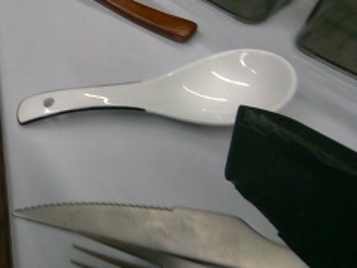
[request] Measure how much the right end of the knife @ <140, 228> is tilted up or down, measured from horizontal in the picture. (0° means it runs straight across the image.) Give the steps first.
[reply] Ends: right <302, 250>; left <14, 211>
Result: Down by 8 degrees.
